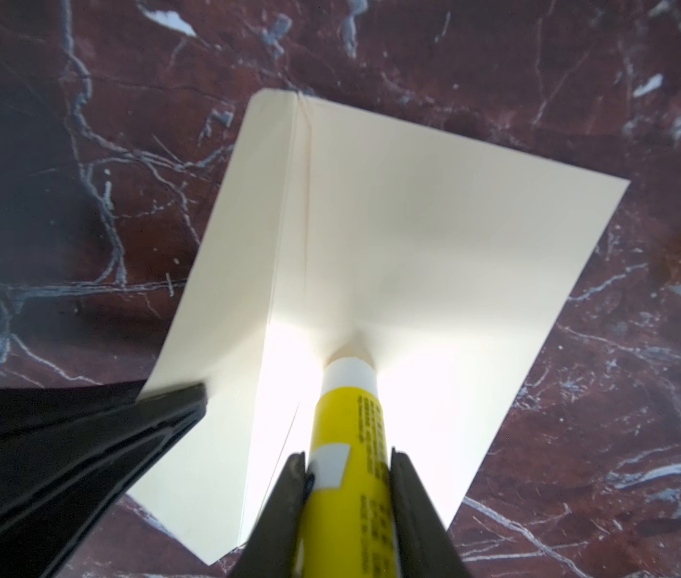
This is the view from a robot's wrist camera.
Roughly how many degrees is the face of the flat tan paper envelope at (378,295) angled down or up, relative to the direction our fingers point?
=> up by 3 degrees
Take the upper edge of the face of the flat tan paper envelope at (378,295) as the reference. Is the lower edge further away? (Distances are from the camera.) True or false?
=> true
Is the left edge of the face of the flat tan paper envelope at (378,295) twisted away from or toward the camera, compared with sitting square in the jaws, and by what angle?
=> 0 degrees
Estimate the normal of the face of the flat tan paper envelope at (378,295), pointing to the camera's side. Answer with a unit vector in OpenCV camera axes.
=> [-0.02, 0.41, -0.91]
